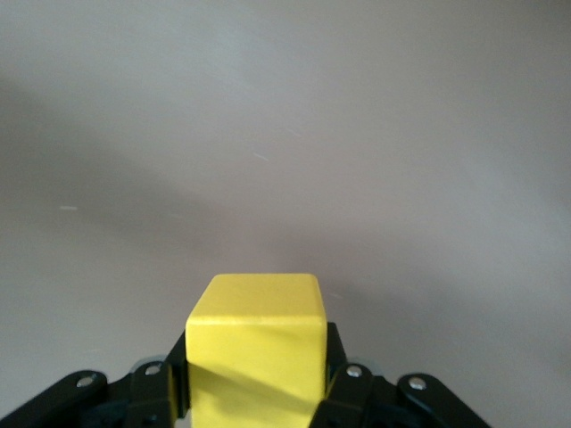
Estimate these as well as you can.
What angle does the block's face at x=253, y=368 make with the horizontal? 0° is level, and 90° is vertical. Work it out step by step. Normal (right, down, forward): [-0.01, 0.08, -1.00]
Up: [-0.09, 0.16, -0.98]
Result: 7°
